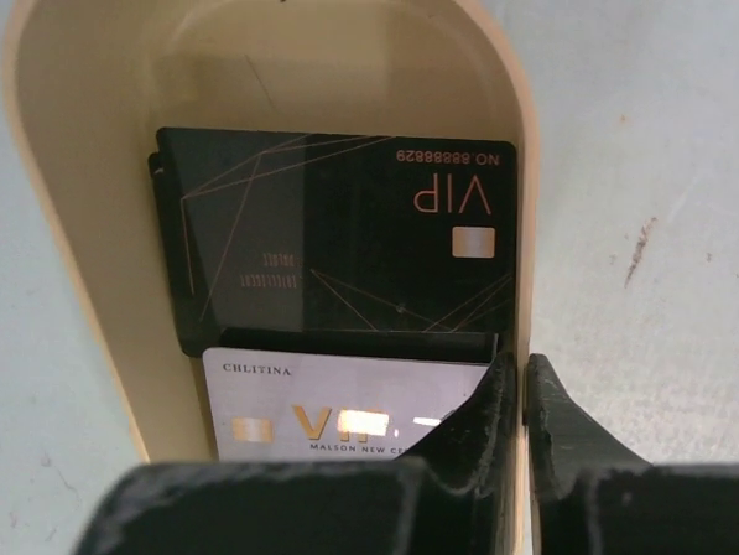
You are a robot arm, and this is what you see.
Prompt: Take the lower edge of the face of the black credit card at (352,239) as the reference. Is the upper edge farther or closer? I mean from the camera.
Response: closer

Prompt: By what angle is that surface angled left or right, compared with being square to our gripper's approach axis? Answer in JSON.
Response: {"direction": "left", "degrees": 1}

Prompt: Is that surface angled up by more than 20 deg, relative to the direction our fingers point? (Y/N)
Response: Y

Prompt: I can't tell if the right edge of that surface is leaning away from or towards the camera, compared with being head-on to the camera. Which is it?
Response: towards

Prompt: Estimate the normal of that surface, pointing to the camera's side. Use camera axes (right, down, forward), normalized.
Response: x=-0.28, y=0.23, z=-0.93

